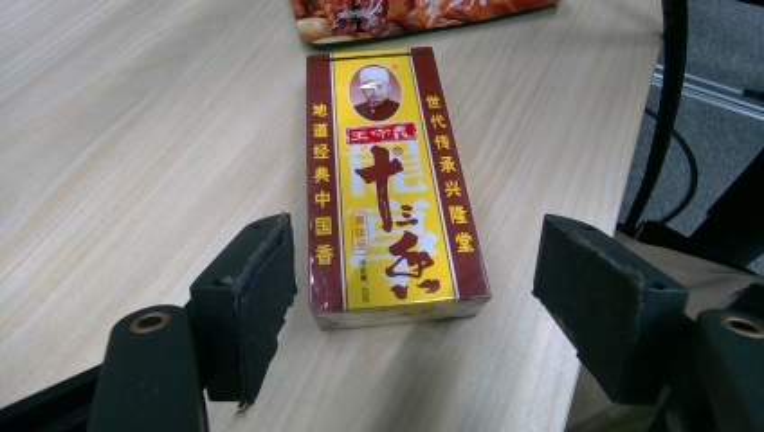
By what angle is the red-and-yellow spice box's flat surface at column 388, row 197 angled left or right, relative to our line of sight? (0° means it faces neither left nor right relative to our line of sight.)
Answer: 1 degree right
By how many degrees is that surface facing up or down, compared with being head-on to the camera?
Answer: 31 degrees up
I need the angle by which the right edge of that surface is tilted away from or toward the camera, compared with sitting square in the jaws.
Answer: 0 degrees
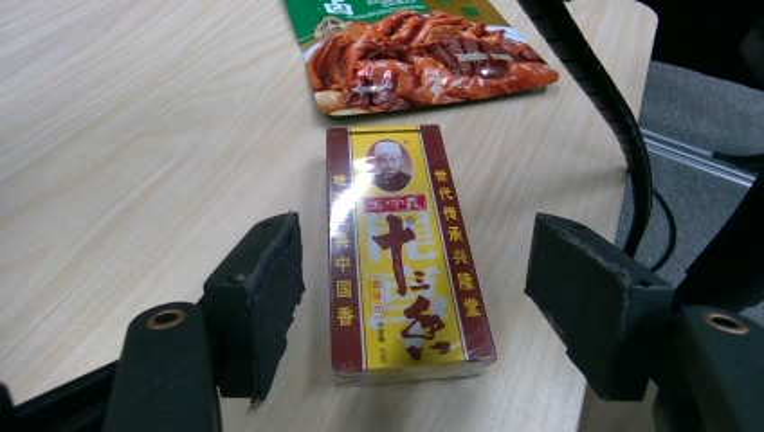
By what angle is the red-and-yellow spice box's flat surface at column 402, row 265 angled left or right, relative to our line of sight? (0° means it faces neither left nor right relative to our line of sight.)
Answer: 6 degrees right
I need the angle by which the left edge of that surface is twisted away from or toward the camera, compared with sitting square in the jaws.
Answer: 3 degrees toward the camera
